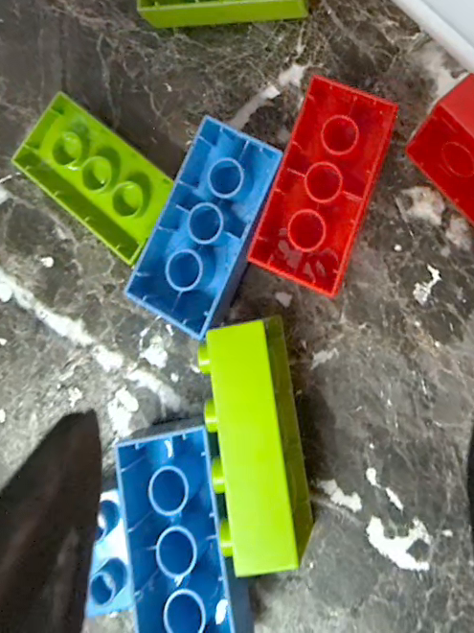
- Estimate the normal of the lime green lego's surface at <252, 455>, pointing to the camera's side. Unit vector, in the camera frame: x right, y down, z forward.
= x=-0.26, y=0.07, z=-0.96
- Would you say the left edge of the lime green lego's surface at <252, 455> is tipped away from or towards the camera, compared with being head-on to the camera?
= Away.
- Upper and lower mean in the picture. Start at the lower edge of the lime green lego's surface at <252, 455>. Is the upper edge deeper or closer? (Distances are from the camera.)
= Closer.
